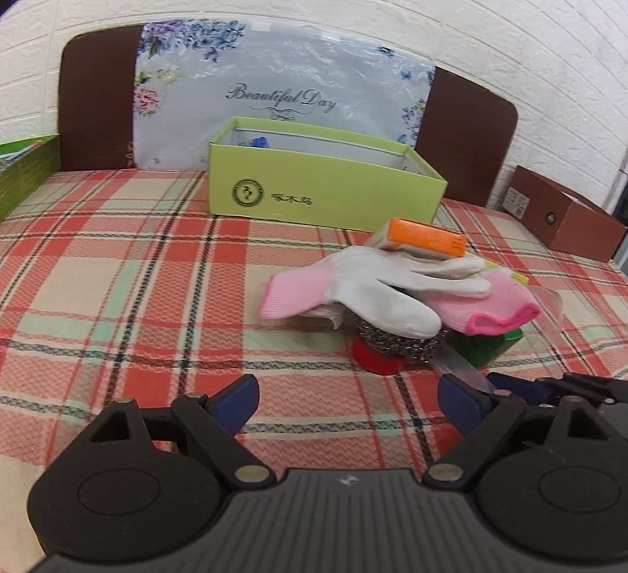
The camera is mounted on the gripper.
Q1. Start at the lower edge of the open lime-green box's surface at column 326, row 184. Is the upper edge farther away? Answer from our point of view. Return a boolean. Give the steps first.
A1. Normal (right, down, forward): x=0.07, y=0.65, z=-0.75
Result: false

